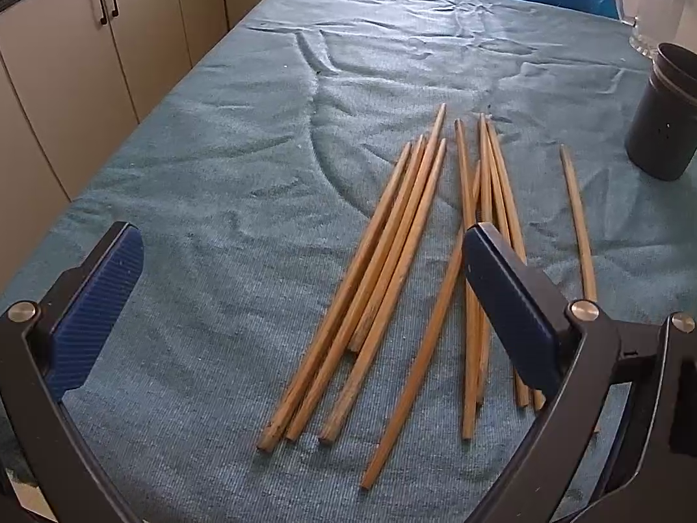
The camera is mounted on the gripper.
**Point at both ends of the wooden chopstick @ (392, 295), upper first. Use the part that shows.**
(445, 140) and (324, 443)

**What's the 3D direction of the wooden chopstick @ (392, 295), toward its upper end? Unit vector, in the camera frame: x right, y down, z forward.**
(0.37, -0.75, 0.54)

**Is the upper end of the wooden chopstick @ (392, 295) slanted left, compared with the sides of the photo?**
No.

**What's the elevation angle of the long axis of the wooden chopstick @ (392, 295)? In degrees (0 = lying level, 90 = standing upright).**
1°.

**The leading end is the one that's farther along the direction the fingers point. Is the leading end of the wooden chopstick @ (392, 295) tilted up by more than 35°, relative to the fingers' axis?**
No.

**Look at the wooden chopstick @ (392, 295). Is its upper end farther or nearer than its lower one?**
Farther.

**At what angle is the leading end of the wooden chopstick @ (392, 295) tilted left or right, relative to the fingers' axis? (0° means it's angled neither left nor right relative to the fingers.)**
Right by 28°.

